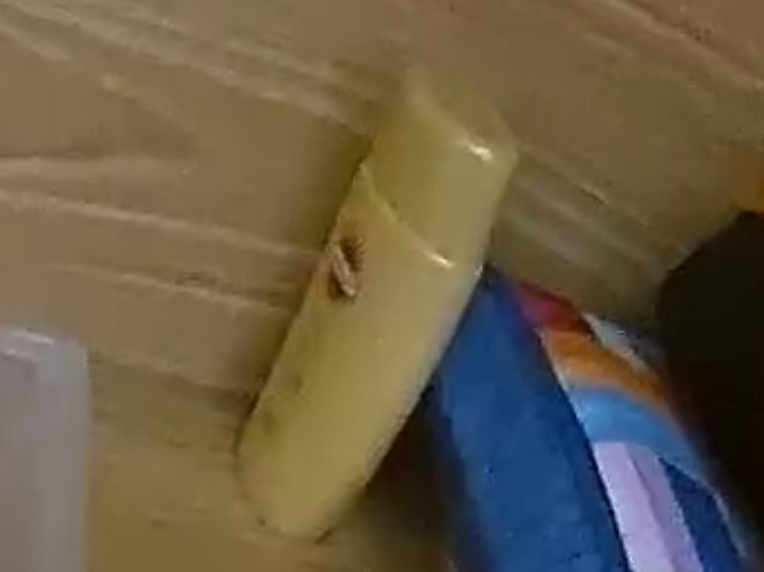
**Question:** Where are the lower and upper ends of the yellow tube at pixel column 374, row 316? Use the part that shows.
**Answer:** column 266, row 530 and column 465, row 95

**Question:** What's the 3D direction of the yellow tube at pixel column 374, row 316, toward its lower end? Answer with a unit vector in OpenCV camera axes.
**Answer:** (-0.42, 0.81, 0.41)

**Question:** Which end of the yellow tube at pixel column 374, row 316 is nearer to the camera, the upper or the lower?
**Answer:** The upper end

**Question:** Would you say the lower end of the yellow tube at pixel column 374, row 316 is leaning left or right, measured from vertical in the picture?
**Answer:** Left

